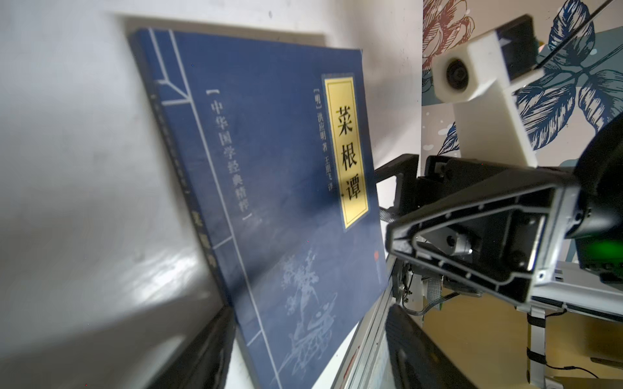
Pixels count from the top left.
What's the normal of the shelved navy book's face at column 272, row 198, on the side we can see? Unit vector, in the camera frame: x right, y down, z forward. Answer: (0.73, 0.10, -0.67)
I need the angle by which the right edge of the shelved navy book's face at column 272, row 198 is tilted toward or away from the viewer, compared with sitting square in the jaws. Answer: 46 deg away
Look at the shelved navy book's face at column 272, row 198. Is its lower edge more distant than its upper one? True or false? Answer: True
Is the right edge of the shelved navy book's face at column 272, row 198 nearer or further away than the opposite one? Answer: Further away
